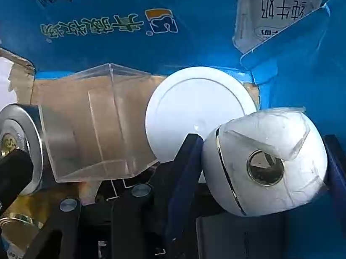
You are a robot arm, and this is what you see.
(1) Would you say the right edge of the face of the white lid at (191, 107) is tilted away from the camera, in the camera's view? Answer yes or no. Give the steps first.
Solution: Normal (right, down, forward): [-0.31, 0.10, -0.95]
Result: no
